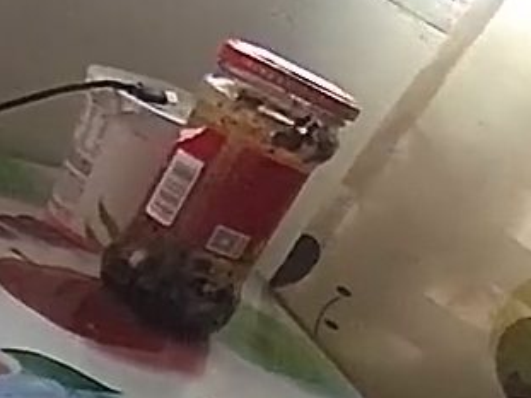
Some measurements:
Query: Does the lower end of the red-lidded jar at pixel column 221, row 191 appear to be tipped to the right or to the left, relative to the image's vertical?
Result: Left
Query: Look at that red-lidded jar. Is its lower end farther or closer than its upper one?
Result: Farther
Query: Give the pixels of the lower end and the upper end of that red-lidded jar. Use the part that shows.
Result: column 151, row 324 and column 295, row 62
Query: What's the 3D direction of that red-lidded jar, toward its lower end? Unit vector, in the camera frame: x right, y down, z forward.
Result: [-0.46, 0.87, 0.16]
